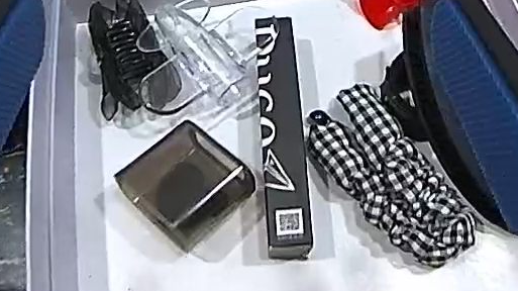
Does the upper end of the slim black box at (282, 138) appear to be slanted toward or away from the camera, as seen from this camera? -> away
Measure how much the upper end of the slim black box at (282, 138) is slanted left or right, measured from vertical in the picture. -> 4° left
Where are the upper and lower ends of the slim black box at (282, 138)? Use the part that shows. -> (272, 16) and (290, 258)
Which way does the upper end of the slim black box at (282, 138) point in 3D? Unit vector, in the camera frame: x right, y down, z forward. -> [-0.05, -0.94, 0.35]
